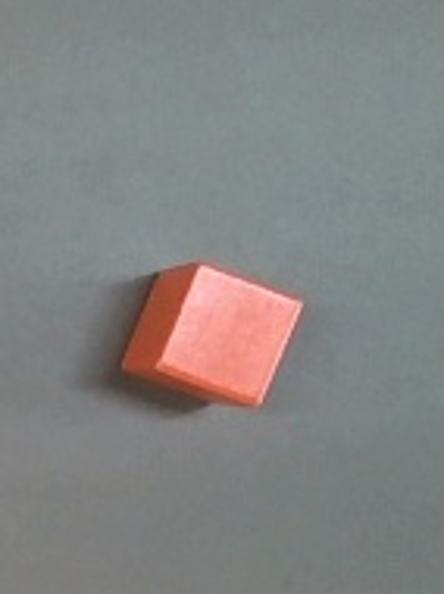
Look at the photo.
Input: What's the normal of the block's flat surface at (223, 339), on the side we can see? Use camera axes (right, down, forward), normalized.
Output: x=0.38, y=-0.04, z=-0.92
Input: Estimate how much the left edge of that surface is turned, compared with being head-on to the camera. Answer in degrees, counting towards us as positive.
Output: 23
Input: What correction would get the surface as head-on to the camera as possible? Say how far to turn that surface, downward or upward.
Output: turn it down by 1°
